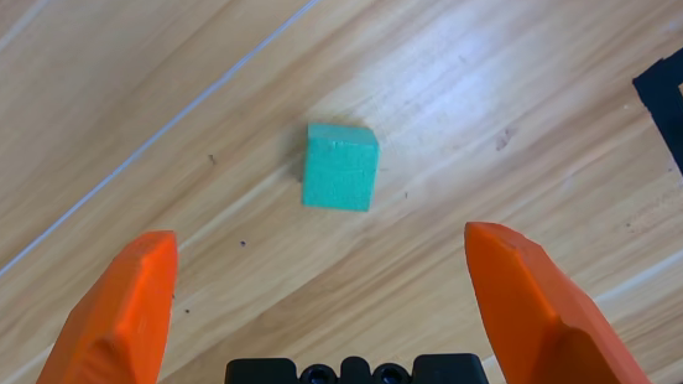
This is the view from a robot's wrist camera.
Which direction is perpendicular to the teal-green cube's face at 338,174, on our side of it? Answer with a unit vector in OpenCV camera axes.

x=0.07, y=0.33, z=-0.94

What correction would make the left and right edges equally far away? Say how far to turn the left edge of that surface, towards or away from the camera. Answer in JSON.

{"turn": "away", "degrees": 4}

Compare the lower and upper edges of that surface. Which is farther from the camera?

lower

